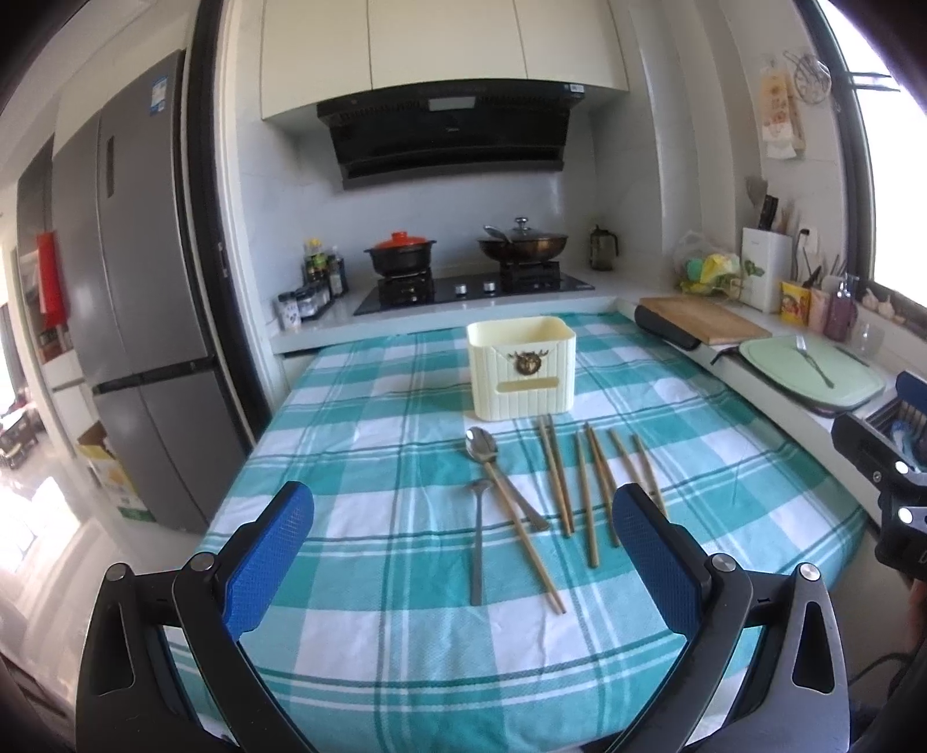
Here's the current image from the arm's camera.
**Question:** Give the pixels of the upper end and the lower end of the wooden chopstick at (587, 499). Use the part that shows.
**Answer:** (575, 431) and (595, 568)

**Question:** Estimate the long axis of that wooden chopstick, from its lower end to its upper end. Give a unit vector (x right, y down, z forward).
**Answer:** x=0.16, y=-0.43, z=0.89

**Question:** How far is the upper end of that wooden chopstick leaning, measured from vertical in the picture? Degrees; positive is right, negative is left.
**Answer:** -8

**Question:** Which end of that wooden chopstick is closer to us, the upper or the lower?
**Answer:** The lower end.

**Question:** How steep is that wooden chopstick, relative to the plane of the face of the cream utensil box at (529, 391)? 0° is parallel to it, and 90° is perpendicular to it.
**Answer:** 78 degrees.

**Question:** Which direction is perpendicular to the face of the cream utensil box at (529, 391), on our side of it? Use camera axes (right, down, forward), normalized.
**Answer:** x=0.04, y=0.44, z=-0.90

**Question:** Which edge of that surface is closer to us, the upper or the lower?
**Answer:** The upper edge.

